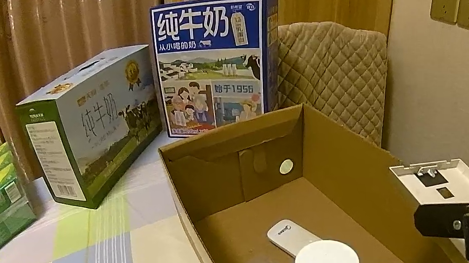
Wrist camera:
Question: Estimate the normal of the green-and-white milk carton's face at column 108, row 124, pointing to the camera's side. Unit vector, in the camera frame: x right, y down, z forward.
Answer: (0.95, 0.05, -0.32)

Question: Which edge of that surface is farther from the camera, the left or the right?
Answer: right

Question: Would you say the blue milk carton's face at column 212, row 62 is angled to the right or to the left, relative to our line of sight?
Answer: left

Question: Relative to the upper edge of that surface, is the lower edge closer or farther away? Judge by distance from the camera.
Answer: farther away

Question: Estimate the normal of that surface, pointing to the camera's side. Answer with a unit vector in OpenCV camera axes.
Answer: (-0.31, 0.46, -0.83)

